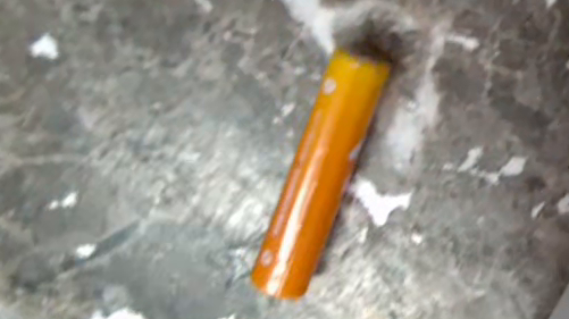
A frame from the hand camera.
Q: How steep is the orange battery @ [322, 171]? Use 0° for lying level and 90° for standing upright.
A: 1°
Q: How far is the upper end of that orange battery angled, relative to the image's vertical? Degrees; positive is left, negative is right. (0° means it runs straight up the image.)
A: -21
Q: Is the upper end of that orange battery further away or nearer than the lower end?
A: nearer
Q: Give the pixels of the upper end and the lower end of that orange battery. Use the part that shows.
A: [366, 54] and [274, 297]
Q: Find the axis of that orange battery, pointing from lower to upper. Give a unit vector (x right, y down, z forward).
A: (0.31, -0.88, -0.35)
